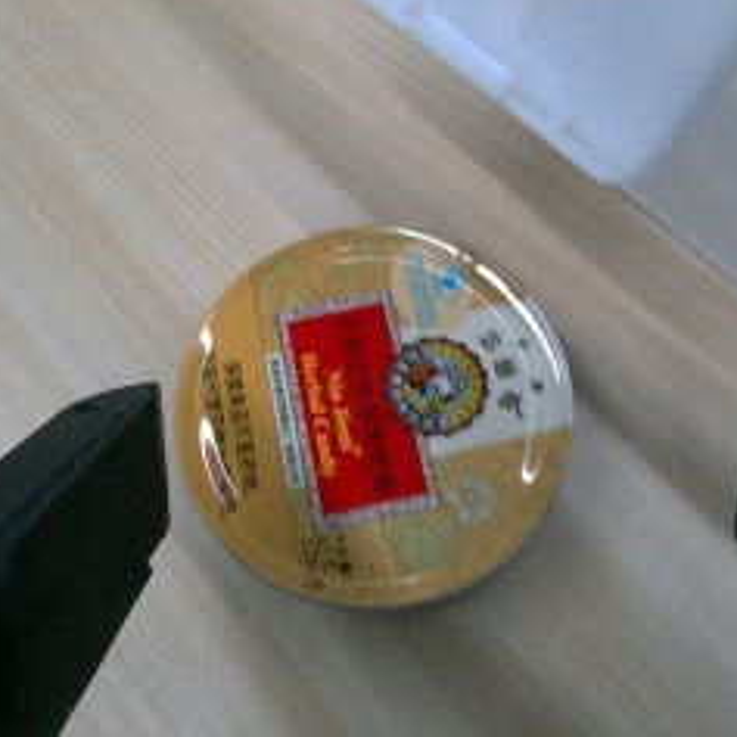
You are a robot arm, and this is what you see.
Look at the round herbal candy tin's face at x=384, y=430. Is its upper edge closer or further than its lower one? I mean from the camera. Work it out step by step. Normal (right, down, forward): x=-0.05, y=-0.33, z=-0.94
Result: further
